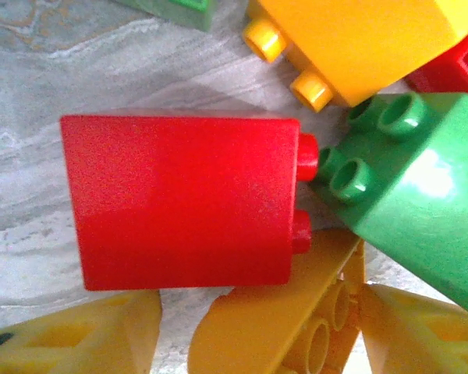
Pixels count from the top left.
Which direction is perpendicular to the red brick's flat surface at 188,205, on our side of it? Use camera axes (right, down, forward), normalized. x=0.05, y=0.28, z=-0.96
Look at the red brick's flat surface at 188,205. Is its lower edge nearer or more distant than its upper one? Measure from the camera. more distant
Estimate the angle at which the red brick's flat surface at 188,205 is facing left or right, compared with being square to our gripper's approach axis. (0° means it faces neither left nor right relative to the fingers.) 7° right
